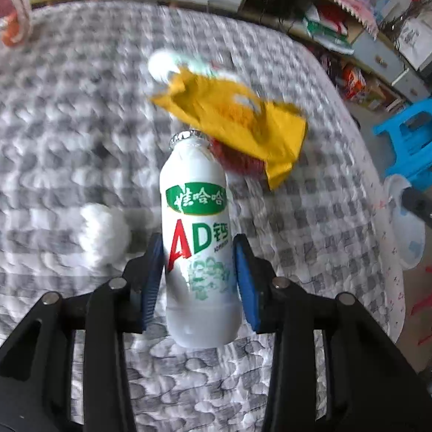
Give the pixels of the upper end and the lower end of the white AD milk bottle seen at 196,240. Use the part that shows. 187,130 and 206,347
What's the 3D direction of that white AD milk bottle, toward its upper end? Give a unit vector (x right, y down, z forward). x=-0.11, y=-0.97, z=0.22
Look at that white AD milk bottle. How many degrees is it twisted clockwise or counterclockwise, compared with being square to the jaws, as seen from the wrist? 6° counterclockwise
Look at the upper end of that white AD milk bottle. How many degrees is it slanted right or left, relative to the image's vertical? 5° left
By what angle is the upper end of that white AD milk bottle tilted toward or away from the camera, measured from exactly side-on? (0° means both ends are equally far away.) 9° away
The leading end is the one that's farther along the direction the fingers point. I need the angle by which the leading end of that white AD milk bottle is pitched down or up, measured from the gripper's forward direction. 53° up
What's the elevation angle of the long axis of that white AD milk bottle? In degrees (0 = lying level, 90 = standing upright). 0°
